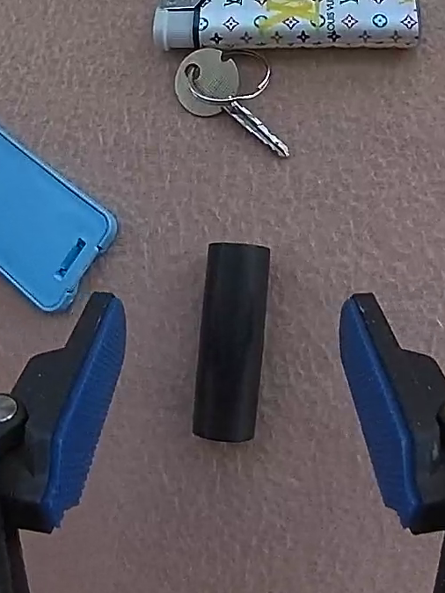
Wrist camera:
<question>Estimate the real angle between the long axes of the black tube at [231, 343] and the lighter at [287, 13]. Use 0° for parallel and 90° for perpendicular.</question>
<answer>90 degrees</answer>
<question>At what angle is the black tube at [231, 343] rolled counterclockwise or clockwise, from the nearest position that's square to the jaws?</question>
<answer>5 degrees clockwise</answer>
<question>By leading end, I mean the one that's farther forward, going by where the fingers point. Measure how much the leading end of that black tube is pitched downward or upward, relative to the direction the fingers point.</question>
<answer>61 degrees upward</answer>
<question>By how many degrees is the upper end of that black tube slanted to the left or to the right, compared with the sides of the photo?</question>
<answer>4 degrees to the right</answer>
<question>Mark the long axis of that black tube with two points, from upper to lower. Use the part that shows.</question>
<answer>[238, 243] and [223, 442]</answer>
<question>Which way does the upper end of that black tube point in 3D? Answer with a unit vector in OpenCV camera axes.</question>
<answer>[0.07, -1.00, 0.00]</answer>
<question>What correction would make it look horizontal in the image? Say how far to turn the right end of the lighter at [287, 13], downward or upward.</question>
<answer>0 degrees</answer>
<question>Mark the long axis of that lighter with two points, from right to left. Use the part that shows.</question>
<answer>[420, 16] and [152, 17]</answer>
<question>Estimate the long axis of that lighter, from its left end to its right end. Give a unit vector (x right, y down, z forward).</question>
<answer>[0.98, 0.07, -0.19]</answer>
